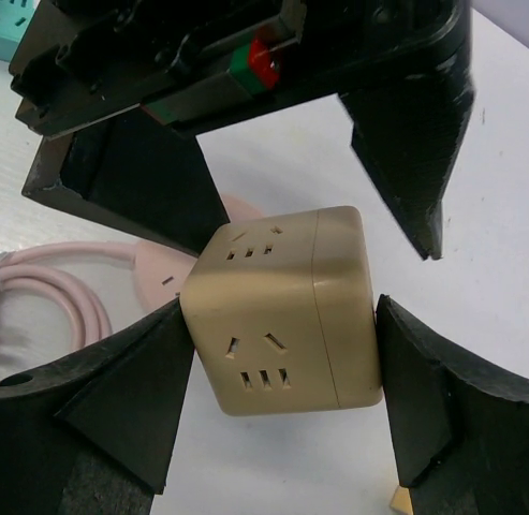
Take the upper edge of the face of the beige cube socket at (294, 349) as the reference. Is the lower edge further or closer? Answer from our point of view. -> Further.
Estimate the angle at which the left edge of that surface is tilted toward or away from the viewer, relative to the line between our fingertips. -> 4 degrees away.
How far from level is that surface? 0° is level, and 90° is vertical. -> 52 degrees.
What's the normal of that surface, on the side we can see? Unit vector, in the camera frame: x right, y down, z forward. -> x=-0.15, y=0.46, z=-0.88
